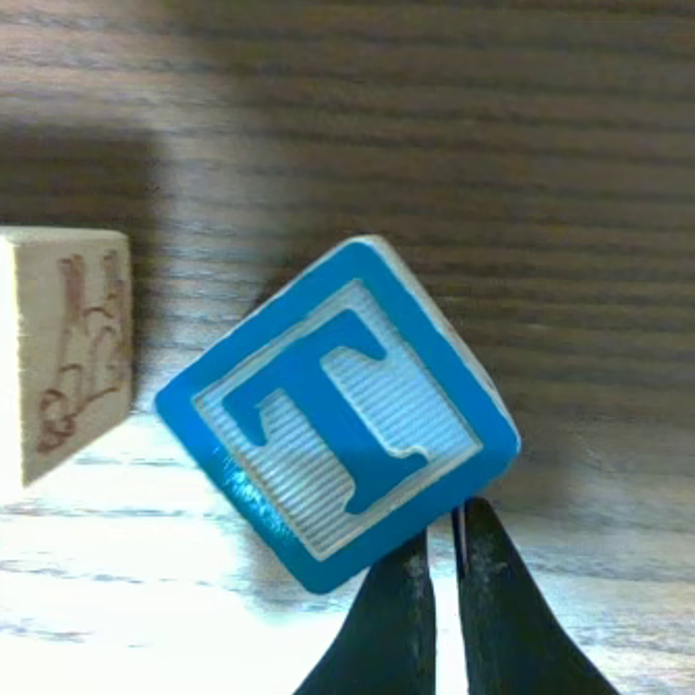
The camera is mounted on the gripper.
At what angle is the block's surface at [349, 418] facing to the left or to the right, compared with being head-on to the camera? left by 8 deg
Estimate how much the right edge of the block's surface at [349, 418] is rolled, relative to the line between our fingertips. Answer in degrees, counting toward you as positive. 0
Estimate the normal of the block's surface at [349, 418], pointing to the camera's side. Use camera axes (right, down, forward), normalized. [-0.13, 0.07, -0.99]
